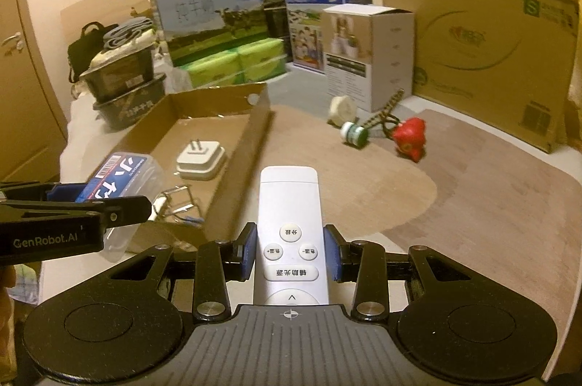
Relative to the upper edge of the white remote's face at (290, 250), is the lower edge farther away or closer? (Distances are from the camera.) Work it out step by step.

Normal (right, down, forward): x=0.04, y=-0.61, z=-0.79
Result: closer

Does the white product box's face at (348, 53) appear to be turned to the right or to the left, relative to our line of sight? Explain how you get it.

Normal (right, down, forward): x=-0.82, y=0.46, z=-0.34
Result: to the left

